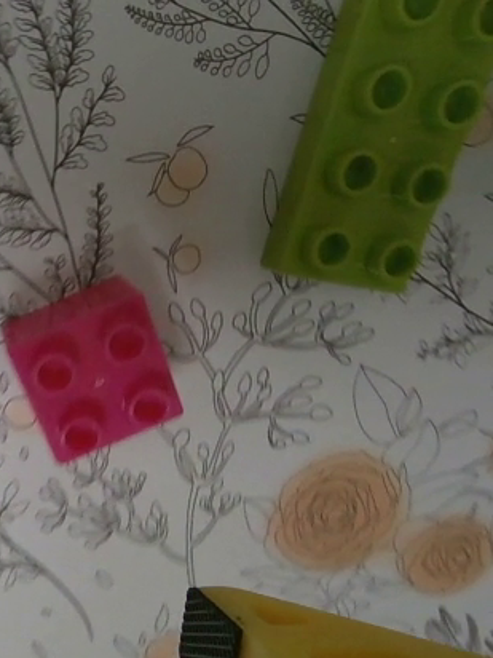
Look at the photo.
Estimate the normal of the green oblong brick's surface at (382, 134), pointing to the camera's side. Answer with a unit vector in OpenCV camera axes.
(0.34, 0.27, -0.90)

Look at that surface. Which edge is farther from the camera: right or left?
Right.

